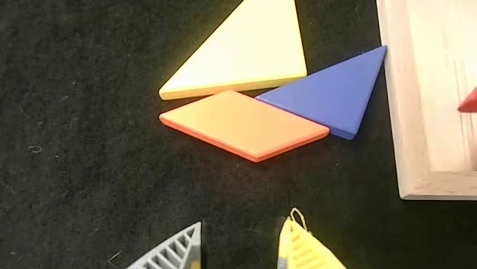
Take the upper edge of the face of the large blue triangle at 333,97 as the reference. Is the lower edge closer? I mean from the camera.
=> Yep
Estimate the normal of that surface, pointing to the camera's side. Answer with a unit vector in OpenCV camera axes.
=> (-0.03, -0.47, -0.88)
